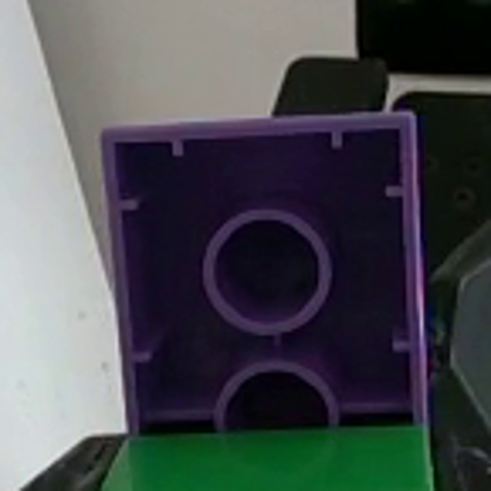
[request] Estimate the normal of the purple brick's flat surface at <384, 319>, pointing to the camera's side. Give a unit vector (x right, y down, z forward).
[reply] [-0.13, 0.17, -0.98]
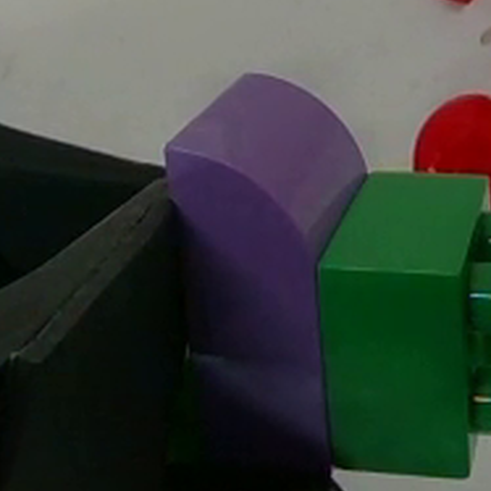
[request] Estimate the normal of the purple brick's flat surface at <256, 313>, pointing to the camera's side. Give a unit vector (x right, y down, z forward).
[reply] [-0.34, 0.42, -0.84]
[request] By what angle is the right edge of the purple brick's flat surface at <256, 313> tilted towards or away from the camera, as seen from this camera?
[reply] towards by 22°
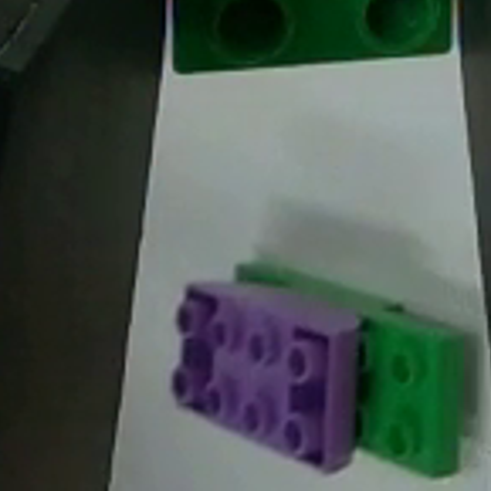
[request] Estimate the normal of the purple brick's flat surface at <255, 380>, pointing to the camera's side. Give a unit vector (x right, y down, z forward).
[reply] [-0.78, 0.03, -0.62]
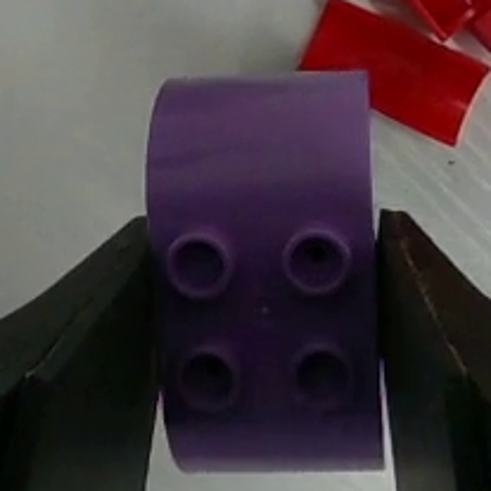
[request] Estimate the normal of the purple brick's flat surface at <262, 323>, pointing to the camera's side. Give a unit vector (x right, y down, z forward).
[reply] [-0.12, 0.17, -0.98]
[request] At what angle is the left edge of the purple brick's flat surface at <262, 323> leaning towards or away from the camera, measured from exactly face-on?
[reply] away by 6°
